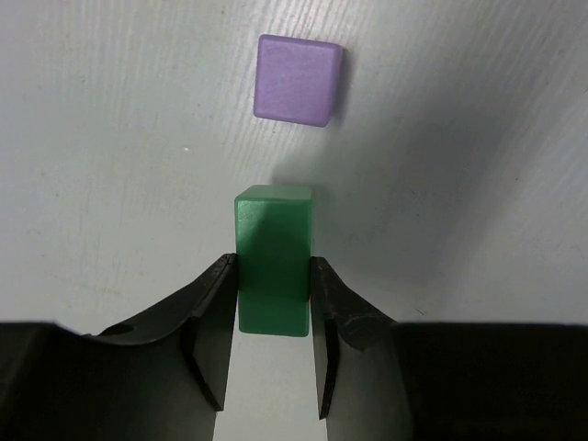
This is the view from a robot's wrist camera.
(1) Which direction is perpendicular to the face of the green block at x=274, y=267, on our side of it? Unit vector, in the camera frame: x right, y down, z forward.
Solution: [-0.08, 0.34, -0.94]
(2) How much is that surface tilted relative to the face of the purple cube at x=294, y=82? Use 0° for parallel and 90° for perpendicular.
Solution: 7°
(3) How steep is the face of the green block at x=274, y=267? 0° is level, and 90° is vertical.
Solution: 8°
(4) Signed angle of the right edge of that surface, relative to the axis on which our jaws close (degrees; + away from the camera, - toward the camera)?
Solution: -5
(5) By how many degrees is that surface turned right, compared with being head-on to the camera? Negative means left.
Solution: -8
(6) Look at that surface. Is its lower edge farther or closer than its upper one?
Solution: farther
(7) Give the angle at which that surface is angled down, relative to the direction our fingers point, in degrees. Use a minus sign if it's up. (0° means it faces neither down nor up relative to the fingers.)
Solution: -30
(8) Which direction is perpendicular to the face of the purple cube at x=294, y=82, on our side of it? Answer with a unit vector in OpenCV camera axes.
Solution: [-0.17, 0.41, -0.89]
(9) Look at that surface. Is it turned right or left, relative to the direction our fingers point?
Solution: left
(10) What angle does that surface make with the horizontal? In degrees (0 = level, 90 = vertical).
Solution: 1°
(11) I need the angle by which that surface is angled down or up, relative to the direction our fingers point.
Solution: up by 25°
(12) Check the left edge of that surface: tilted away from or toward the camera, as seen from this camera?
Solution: away
